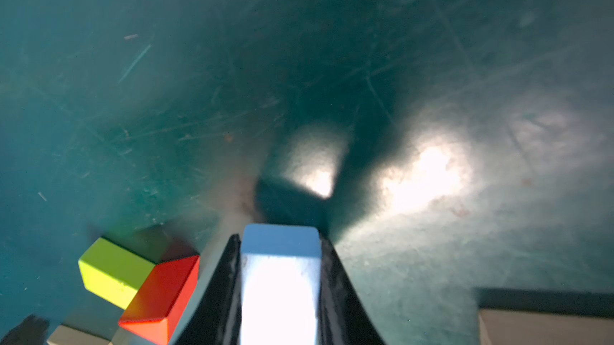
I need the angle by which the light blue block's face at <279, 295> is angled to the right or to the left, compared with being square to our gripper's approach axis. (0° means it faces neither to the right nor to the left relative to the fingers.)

3° left

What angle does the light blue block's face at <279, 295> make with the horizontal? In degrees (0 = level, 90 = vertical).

19°

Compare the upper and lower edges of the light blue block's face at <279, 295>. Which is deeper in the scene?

Lower

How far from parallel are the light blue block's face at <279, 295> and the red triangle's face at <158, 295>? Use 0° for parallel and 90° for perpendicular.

78°

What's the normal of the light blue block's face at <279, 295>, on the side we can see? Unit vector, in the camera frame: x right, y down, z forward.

(0.10, 0.37, -0.92)

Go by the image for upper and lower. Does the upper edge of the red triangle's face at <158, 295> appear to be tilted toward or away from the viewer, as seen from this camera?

Away

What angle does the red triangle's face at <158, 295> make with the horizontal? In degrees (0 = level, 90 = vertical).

87°

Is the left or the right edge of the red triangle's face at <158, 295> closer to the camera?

Right

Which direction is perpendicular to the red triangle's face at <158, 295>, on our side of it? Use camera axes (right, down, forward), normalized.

(-0.27, -0.78, -0.56)

